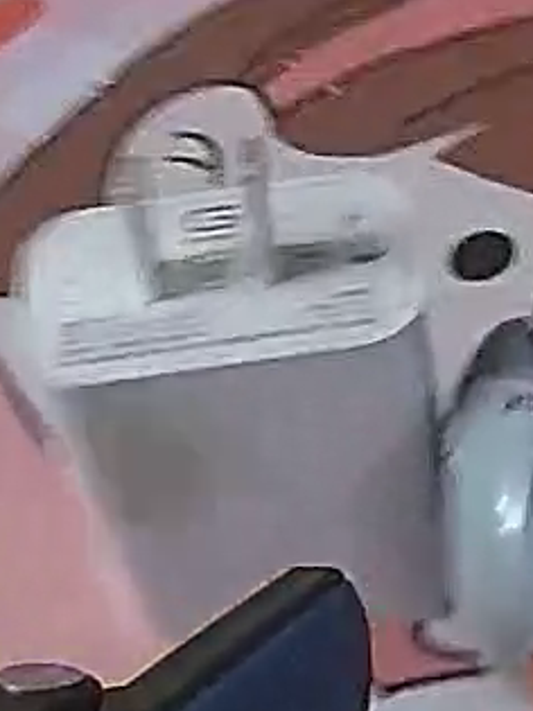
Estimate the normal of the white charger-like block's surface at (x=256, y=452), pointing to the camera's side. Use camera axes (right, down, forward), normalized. x=-0.01, y=0.68, z=-0.73
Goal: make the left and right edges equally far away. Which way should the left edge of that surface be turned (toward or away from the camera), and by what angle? Turn it 1 degree toward the camera.
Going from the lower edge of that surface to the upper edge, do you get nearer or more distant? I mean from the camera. Nearer.
